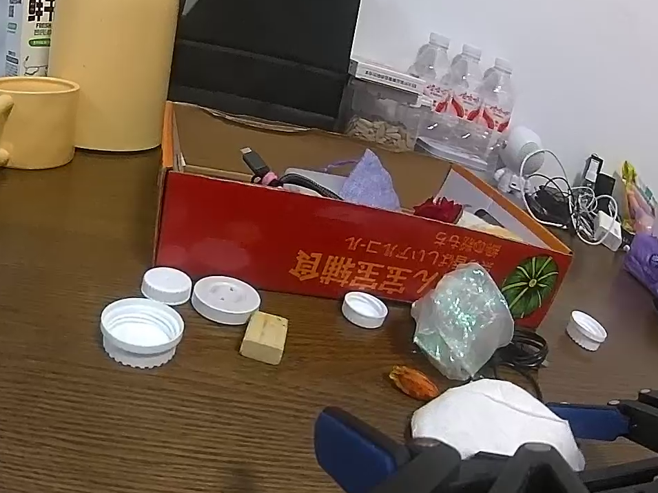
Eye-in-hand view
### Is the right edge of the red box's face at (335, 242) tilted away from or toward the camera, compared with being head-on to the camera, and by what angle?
away by 17 deg

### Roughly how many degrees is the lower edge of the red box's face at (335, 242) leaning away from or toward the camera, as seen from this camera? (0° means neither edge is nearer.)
away by 30 deg

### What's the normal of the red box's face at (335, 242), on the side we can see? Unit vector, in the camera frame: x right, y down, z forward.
(0.25, 0.49, -0.84)

